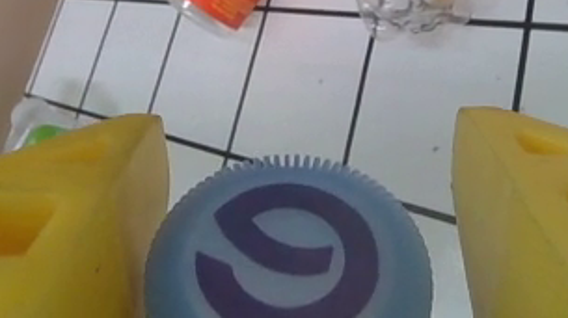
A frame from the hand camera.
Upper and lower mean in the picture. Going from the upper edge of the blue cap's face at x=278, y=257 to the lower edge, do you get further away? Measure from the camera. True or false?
False.
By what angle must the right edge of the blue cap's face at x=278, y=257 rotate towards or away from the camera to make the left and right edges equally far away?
Turn it away from the camera by 2°.
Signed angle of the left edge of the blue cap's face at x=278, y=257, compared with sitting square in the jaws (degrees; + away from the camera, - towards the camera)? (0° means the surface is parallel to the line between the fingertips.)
-1
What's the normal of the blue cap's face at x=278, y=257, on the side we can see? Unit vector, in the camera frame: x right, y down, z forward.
(-0.02, -0.59, -0.81)
